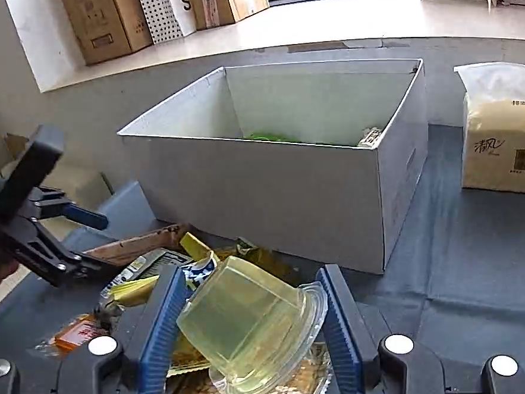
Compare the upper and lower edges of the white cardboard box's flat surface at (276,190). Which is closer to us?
Upper
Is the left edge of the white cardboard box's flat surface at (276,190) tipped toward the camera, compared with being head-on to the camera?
No
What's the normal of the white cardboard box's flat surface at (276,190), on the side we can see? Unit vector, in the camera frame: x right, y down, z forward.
x=-0.50, y=0.59, z=-0.63
